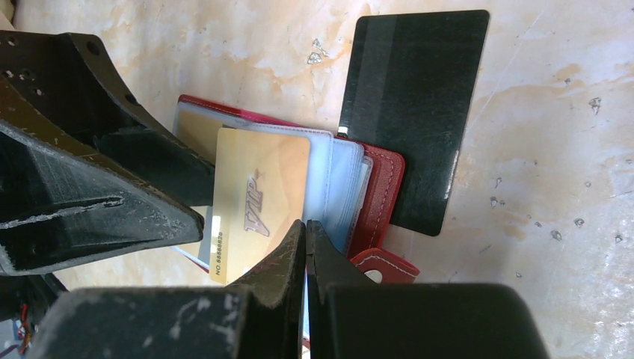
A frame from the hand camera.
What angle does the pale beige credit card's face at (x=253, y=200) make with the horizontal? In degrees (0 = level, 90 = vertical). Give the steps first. Normal (right, down, forward): [-0.44, 0.10, -0.89]
Up: [-0.56, 0.04, -0.82]
Result: 9 degrees
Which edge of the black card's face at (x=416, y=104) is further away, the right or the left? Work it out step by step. Normal (right, down, forward): [-0.56, 0.04, -0.82]
Result: The left edge
